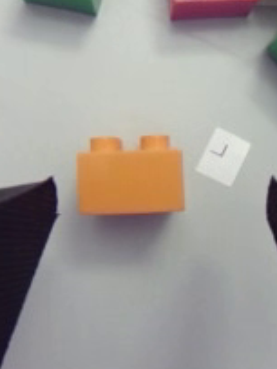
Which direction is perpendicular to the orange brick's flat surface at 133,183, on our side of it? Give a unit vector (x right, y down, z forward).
[-0.02, 0.08, -1.00]

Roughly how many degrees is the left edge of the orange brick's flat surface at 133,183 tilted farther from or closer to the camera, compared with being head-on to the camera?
2° farther.

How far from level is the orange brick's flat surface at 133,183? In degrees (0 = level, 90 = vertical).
0°.

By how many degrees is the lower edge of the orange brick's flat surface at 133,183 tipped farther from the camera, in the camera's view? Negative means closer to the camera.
5

